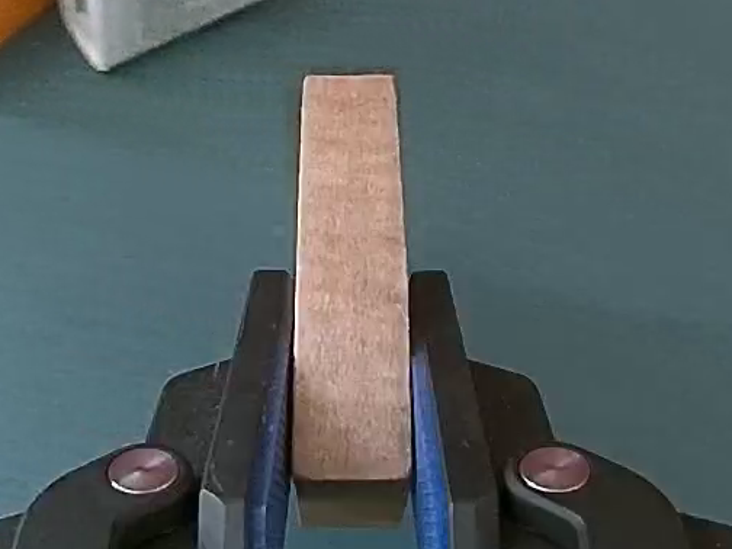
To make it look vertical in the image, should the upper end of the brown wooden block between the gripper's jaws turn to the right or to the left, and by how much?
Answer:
Turn it 1° left.
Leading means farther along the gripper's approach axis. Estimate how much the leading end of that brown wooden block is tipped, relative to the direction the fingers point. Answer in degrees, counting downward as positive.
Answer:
-38
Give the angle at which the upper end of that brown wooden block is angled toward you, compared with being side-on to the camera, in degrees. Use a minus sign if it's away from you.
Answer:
-23
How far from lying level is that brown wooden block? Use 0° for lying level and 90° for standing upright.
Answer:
7°.
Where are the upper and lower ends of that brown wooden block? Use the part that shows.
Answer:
(353, 74) and (349, 523)
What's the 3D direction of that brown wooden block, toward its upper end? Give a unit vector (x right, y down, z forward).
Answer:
(0.00, -0.92, 0.40)
